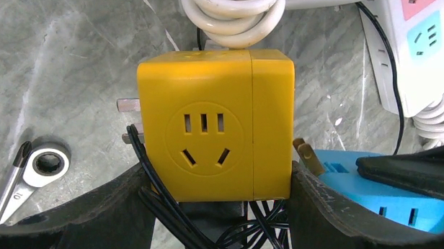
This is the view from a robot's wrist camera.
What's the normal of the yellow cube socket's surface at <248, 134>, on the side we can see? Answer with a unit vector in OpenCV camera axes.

[-0.04, 0.26, -0.97]

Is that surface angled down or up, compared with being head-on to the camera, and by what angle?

17 degrees down.

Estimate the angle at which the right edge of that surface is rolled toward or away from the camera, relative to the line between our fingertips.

1 degree away from the camera.

